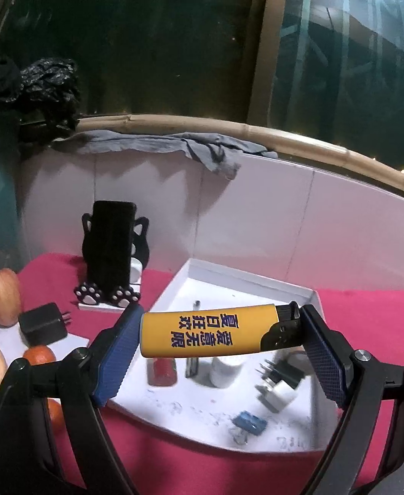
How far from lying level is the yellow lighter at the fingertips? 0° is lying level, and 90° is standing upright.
12 deg
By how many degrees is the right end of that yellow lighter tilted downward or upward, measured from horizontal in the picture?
up by 5 deg
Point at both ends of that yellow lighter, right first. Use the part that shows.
(x=300, y=322) and (x=139, y=337)
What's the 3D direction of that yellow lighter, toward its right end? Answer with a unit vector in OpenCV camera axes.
x=1.00, y=-0.08, z=-0.01
